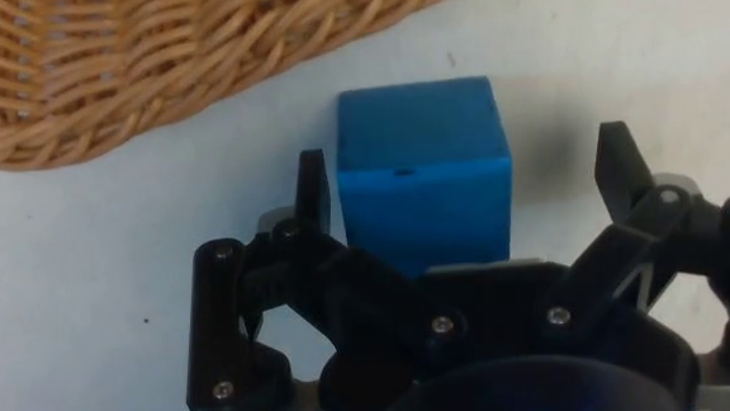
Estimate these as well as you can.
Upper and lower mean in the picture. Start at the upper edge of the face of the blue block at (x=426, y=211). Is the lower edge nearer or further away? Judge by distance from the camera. further away
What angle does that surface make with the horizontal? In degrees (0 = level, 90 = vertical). 1°
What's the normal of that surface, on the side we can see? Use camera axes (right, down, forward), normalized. (-0.01, 0.59, -0.81)
